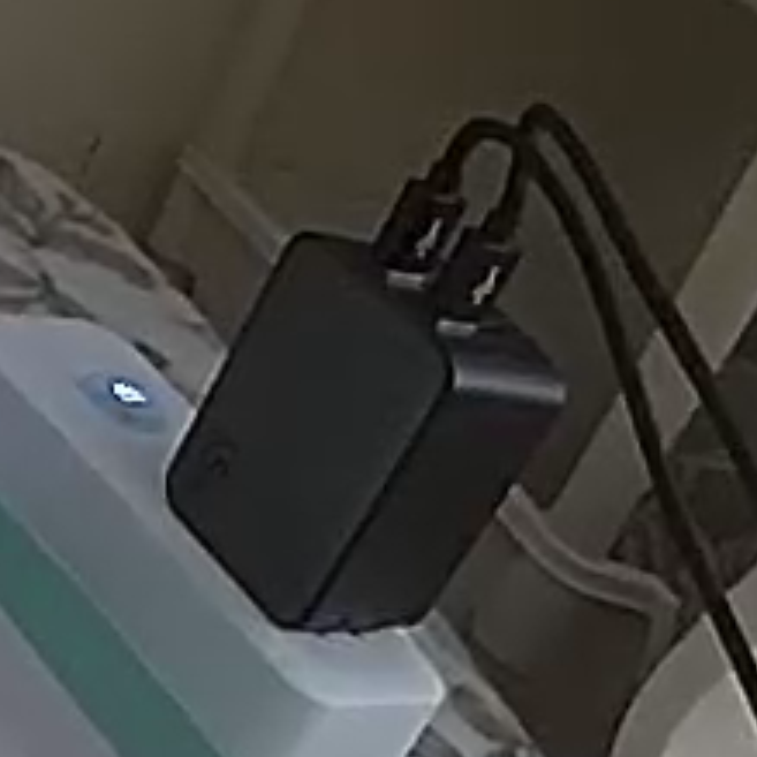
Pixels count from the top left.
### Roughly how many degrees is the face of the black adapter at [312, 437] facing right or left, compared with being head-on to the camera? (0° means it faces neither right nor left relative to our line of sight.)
Left by 37 deg.

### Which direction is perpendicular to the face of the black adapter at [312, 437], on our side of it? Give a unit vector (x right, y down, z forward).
[-0.57, -0.02, -0.82]

